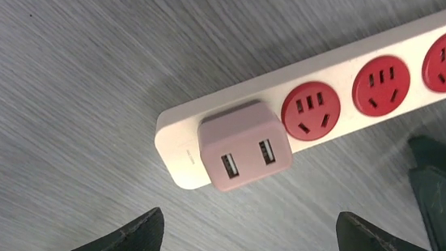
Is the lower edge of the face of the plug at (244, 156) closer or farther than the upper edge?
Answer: Farther
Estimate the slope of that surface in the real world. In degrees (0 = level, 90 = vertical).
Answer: 9°
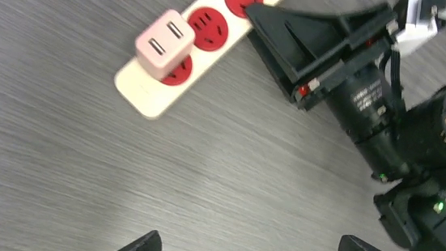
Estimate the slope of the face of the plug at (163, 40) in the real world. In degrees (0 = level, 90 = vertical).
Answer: 3°
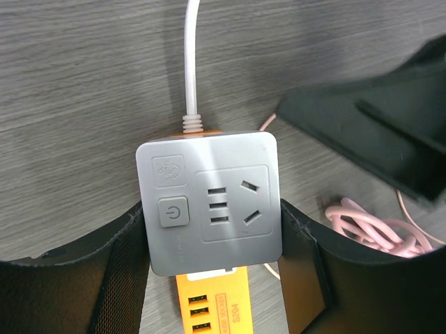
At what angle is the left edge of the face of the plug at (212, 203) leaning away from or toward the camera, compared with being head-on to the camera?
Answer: 4° toward the camera
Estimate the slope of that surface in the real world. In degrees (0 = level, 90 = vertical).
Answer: 17°
